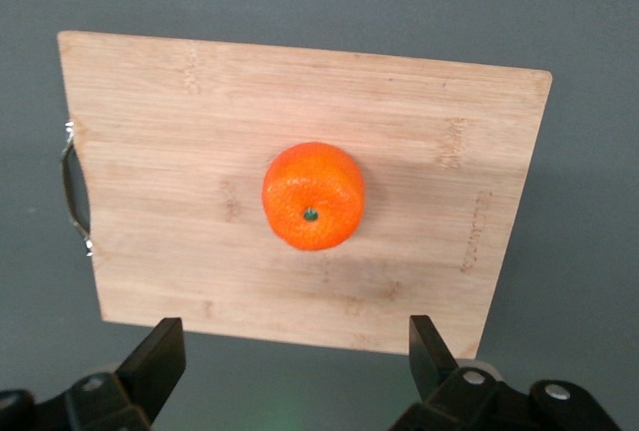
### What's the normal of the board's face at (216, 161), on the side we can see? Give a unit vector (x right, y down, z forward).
x=-0.07, y=0.40, z=-0.91

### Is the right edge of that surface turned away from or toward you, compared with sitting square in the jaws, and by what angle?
Toward by 4°.

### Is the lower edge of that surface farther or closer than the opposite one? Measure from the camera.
Farther.

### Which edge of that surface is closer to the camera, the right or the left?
Right.

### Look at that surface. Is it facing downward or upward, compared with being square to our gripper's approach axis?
Down.

